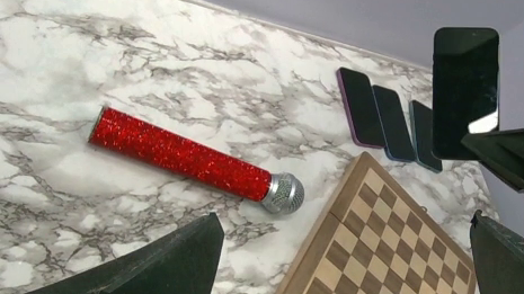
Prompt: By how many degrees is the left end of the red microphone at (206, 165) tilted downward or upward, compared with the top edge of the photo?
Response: 20 degrees up.

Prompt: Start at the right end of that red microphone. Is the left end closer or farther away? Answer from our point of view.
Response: Closer.

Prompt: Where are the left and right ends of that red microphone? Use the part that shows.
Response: (95, 124) and (302, 201)

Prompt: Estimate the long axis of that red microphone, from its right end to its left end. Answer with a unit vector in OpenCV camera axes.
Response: x=-0.88, y=-0.37, z=-0.31

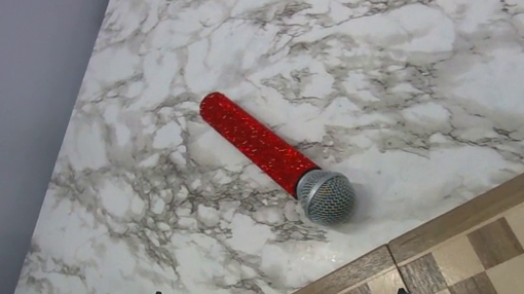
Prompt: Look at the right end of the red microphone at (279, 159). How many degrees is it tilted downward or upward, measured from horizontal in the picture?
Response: 39 degrees down.

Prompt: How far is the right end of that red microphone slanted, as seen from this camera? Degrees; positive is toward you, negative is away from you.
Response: 46

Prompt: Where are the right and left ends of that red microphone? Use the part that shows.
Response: (349, 216) and (204, 98)

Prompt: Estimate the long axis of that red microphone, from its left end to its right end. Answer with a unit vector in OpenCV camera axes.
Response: x=0.54, y=0.43, z=-0.73

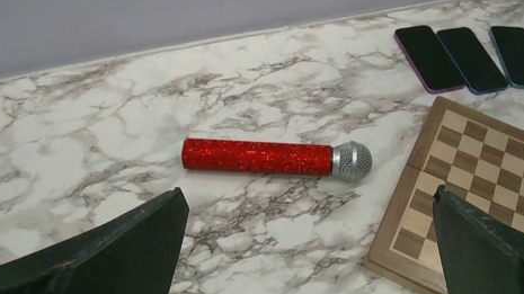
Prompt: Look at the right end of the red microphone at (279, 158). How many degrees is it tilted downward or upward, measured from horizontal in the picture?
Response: 3 degrees down.

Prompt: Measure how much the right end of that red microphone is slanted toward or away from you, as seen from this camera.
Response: 4 degrees toward.

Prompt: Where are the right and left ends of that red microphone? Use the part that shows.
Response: (372, 162) and (181, 153)

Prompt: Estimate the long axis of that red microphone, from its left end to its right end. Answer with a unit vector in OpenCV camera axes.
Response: x=0.99, y=0.05, z=-0.11

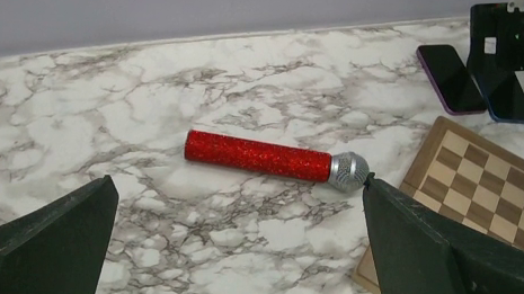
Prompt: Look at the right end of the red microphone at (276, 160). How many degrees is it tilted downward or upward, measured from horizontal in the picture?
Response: 10 degrees down.

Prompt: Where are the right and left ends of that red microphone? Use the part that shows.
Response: (368, 176) and (185, 144)

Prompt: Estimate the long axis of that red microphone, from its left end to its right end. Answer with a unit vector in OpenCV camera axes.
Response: x=0.98, y=0.17, z=-0.03

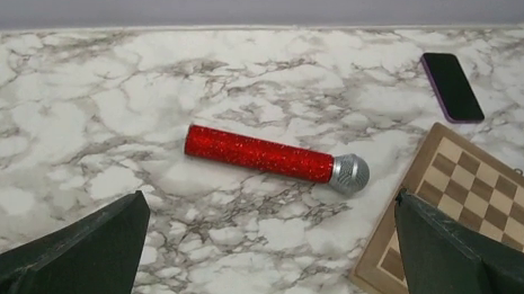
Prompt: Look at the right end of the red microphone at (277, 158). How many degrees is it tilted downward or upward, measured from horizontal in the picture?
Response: 14 degrees down.

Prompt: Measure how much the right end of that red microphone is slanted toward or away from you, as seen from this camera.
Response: 4 degrees away.

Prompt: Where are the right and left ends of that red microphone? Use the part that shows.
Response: (368, 180) and (186, 136)

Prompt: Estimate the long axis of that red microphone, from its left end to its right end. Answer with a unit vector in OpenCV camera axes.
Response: x=0.97, y=0.24, z=0.02

